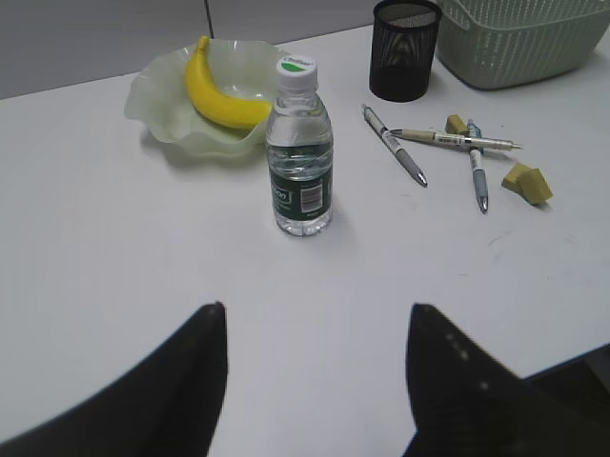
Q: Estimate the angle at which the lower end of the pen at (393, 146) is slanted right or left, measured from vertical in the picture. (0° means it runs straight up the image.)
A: 39° right
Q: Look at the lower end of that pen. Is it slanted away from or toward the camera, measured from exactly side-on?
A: toward the camera
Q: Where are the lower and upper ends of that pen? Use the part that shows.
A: (426, 186) and (361, 106)
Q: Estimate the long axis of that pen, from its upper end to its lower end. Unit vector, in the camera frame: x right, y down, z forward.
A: (0.39, 0.73, -0.56)
